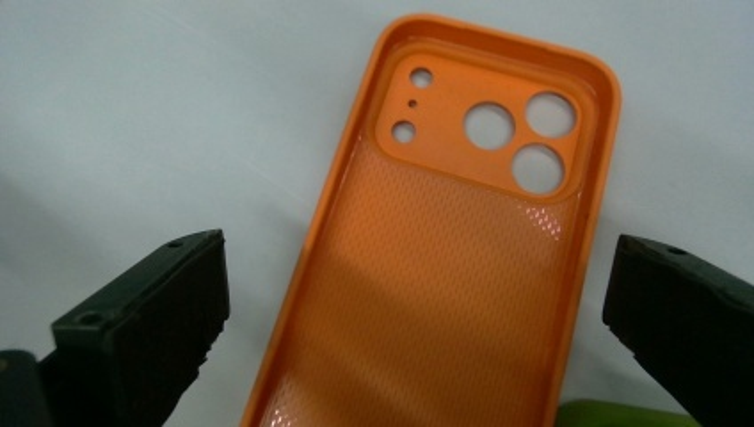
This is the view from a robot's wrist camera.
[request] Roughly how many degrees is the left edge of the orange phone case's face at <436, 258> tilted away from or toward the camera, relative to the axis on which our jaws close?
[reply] 4 degrees away from the camera
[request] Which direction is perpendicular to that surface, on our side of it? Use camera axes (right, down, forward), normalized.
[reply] [-0.06, -0.22, -0.97]
